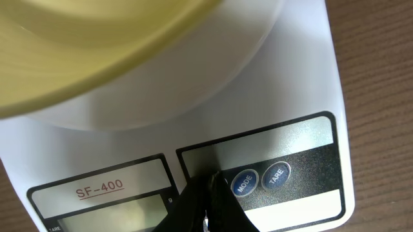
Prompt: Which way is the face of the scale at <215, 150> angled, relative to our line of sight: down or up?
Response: down

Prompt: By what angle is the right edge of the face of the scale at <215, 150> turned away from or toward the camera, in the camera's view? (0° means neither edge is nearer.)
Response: away by 2°

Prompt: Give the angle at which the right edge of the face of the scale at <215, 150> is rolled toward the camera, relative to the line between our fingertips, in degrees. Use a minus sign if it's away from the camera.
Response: 0

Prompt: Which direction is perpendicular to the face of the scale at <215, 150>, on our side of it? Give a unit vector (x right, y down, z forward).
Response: [-0.01, 0.24, -0.97]

